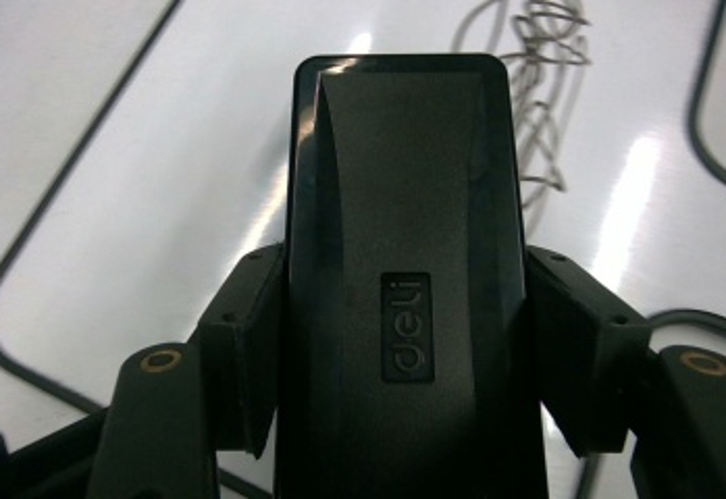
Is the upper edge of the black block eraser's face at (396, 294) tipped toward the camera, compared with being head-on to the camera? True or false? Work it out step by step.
Normal (right, down, forward): x=0.02, y=-0.28, z=-0.96
Result: false
